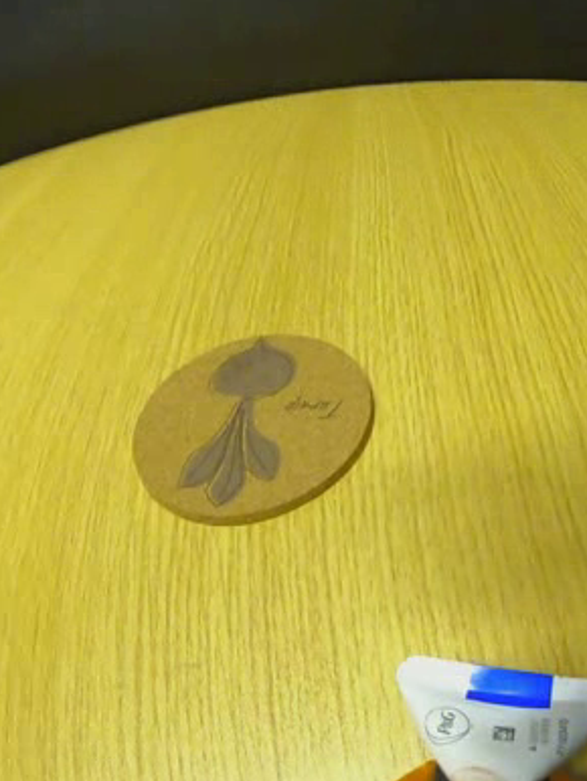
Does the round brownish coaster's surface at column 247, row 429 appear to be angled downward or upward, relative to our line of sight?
Up
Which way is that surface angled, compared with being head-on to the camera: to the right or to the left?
Left
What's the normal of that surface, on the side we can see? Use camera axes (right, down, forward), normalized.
(-0.20, -0.68, -0.70)
